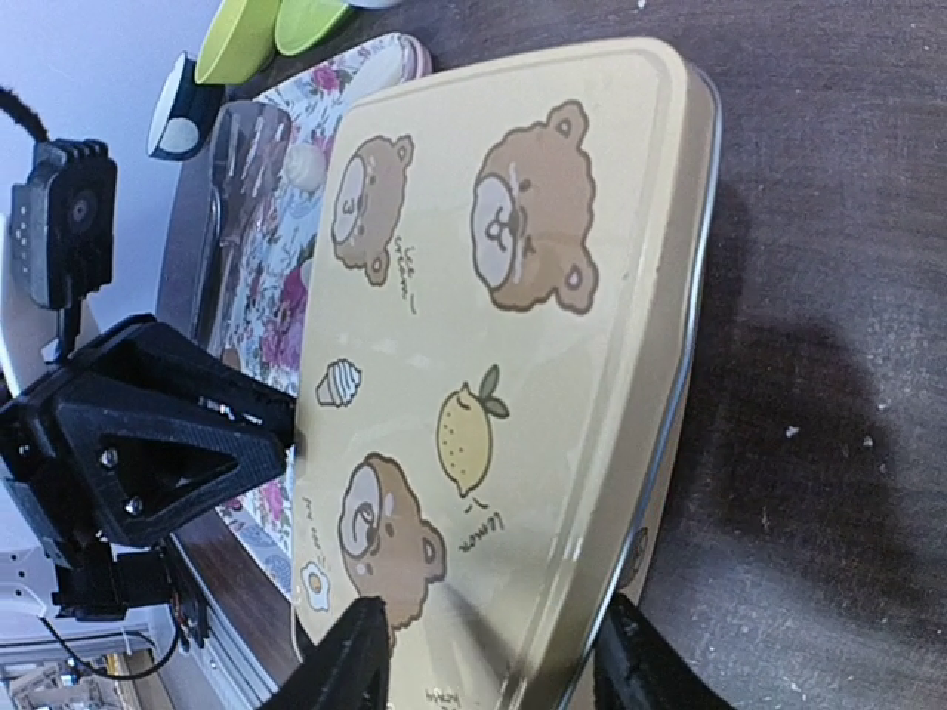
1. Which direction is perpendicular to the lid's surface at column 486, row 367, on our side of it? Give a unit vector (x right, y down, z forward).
x=-0.72, y=-0.04, z=-0.69
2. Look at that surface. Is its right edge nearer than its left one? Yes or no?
Yes.
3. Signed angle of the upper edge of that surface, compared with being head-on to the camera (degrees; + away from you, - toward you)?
2
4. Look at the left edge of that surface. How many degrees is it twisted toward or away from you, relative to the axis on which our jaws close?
45 deg away from me.
